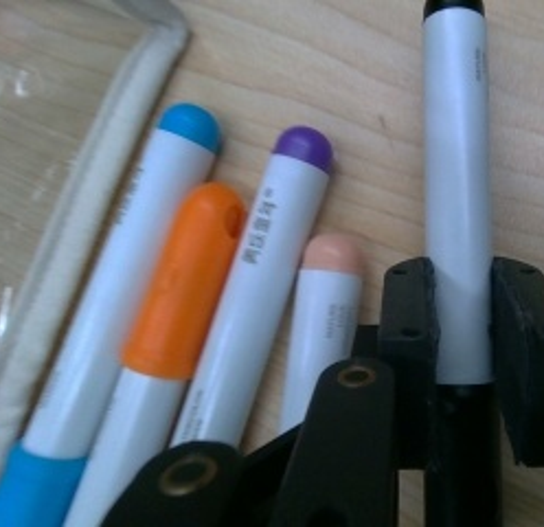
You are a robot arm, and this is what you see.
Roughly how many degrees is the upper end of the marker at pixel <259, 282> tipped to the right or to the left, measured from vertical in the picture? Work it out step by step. Ends: upper <314, 130>; lower <201, 450>
Result: 19 degrees to the right
